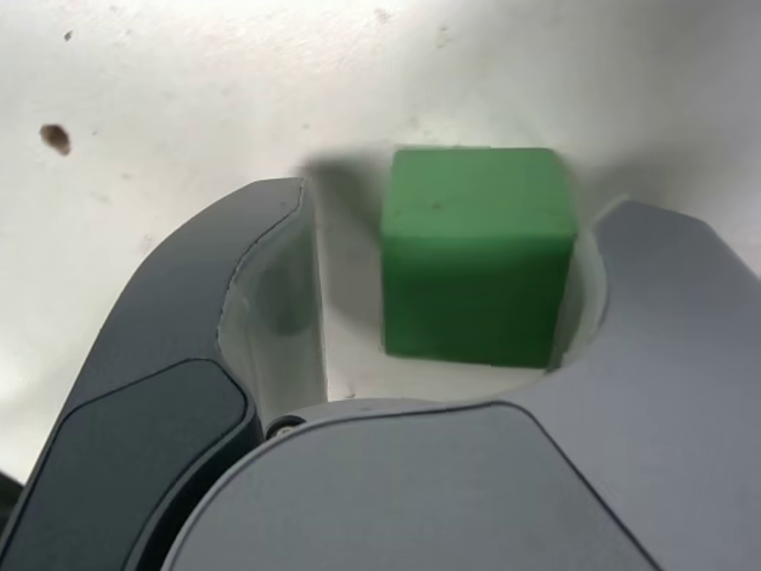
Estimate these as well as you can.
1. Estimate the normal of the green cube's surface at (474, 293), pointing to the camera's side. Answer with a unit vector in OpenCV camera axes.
x=-0.12, y=0.57, z=-0.81
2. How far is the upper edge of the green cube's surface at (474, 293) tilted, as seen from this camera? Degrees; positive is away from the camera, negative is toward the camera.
-35
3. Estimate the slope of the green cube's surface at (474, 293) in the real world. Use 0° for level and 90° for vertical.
5 deg
